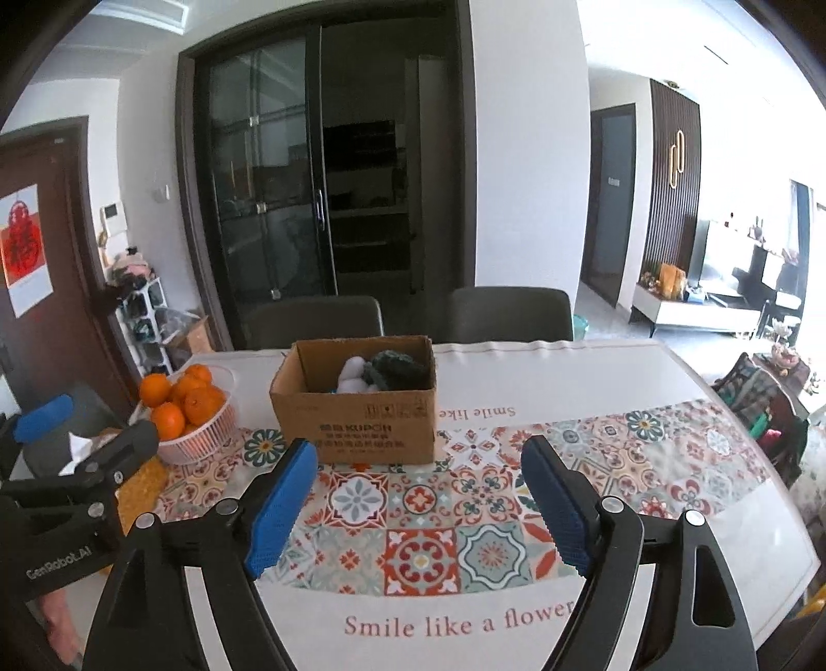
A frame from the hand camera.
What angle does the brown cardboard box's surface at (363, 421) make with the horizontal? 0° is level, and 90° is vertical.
90°
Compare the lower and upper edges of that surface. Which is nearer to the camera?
upper
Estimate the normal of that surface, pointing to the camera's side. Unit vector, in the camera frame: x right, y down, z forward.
(0.01, 0.48, -0.87)
